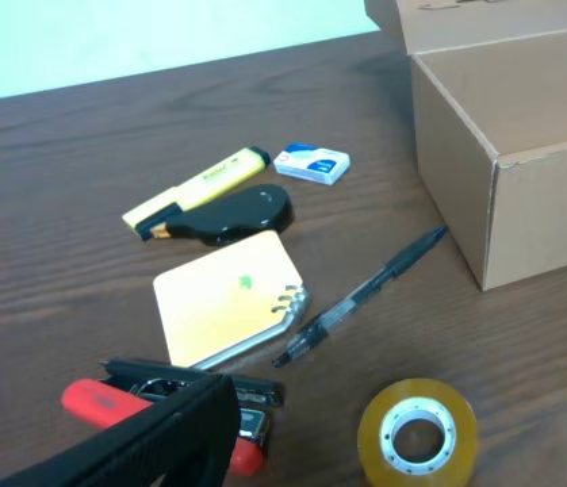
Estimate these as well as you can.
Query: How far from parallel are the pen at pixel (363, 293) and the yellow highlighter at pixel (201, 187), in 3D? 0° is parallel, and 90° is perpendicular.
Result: 3 degrees
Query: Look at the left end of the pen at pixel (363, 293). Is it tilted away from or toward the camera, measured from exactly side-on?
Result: toward
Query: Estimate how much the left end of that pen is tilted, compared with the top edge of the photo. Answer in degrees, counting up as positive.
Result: -39
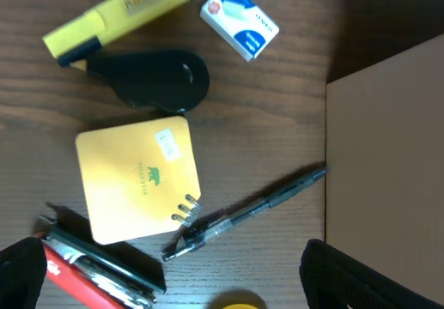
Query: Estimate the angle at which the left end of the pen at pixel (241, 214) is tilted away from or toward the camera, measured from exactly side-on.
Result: 12 degrees toward
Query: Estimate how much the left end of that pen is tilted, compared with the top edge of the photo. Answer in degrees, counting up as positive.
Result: -26
